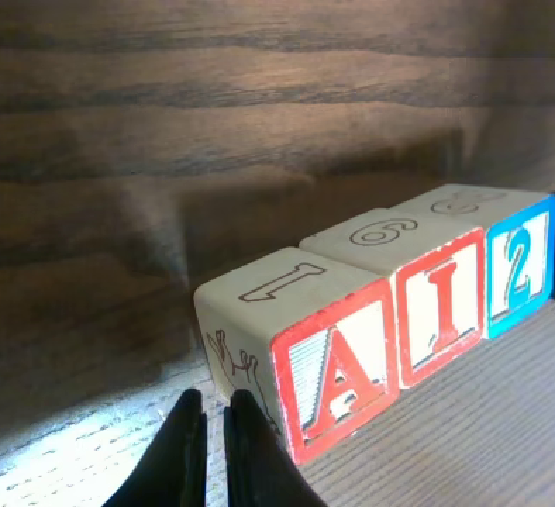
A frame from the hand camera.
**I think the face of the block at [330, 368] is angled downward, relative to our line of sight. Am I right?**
yes

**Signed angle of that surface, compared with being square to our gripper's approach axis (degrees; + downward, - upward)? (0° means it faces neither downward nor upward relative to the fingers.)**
-16

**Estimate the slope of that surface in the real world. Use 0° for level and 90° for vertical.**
3°

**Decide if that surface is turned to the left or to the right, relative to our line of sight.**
right

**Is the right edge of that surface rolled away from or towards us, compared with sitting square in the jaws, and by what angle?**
27° away

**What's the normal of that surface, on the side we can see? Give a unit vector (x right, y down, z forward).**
[0.57, 0.17, -0.80]

